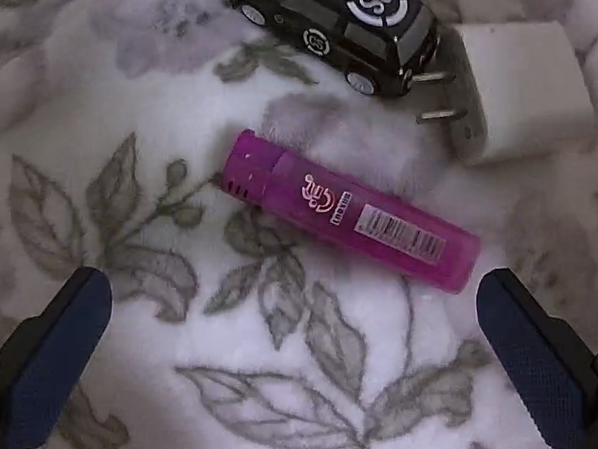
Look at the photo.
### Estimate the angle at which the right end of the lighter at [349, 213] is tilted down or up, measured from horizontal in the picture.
25° down

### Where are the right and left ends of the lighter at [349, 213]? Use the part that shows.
[475, 270] and [224, 154]

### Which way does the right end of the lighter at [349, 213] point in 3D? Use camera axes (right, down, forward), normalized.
(0.90, 0.43, -0.03)

